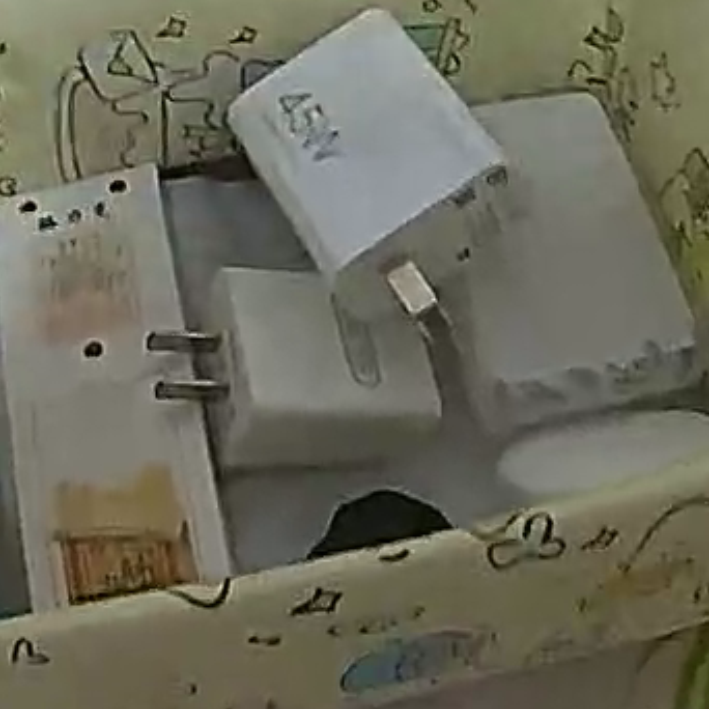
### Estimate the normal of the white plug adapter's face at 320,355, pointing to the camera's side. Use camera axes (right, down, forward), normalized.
[0.36, -0.54, -0.76]

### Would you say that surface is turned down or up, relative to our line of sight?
Up

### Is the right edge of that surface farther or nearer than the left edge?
Farther

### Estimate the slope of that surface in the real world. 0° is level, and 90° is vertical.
21°

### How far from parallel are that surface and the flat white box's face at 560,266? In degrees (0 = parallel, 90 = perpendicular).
18°

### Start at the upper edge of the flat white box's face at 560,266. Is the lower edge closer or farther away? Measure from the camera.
Closer

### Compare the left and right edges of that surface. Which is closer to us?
Left

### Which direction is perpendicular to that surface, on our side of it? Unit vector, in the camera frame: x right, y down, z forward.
[0.08, -0.47, -0.88]

